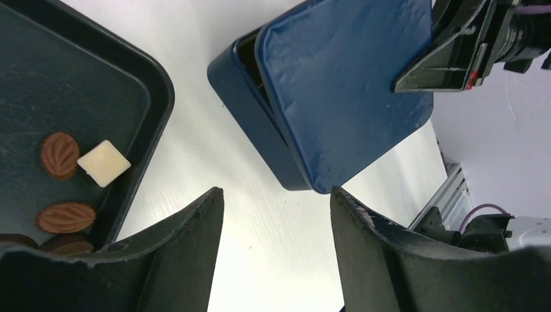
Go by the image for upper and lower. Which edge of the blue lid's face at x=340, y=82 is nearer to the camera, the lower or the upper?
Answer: upper
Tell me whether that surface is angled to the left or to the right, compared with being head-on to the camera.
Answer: right
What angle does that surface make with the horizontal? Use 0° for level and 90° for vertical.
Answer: 31 degrees
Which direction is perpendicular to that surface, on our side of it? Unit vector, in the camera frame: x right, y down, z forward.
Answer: (0.44, 0.36, -0.82)
